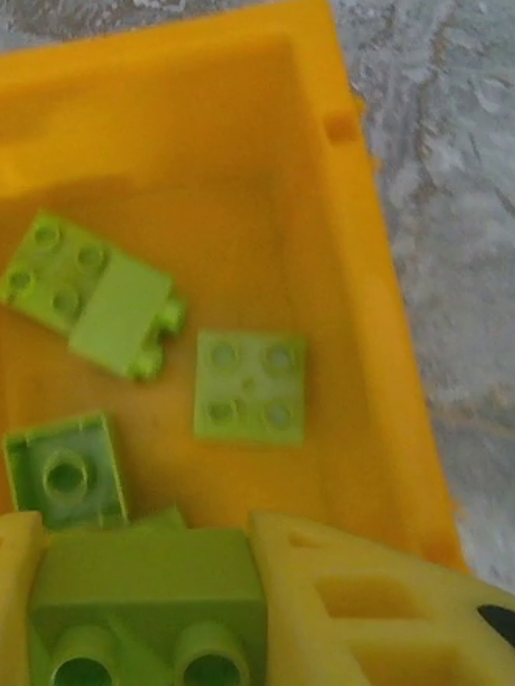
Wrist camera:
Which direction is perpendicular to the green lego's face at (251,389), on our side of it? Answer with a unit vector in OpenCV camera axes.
[0.05, -0.14, -0.99]
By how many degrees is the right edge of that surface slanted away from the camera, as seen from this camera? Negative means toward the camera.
3
